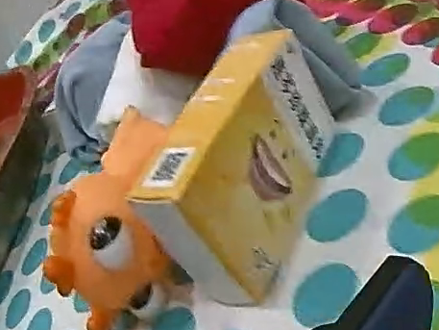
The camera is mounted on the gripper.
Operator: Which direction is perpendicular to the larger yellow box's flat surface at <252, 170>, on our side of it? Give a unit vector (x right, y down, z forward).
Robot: x=0.68, y=-0.05, z=-0.74
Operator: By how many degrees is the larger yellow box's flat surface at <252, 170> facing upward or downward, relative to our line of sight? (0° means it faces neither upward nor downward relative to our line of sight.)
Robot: Up by 4 degrees.
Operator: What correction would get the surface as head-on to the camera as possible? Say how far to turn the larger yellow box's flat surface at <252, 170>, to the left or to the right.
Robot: Turn it left by 46 degrees.
